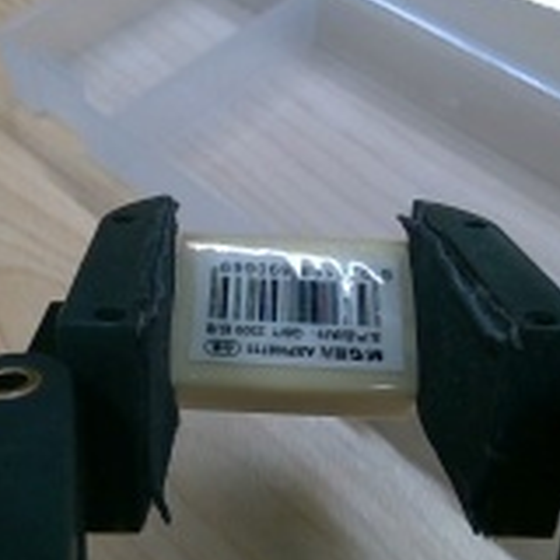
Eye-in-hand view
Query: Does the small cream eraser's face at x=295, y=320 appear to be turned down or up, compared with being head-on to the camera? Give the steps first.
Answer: Normal (right, down, forward): [0.09, -0.34, -0.94]
Result: Up.
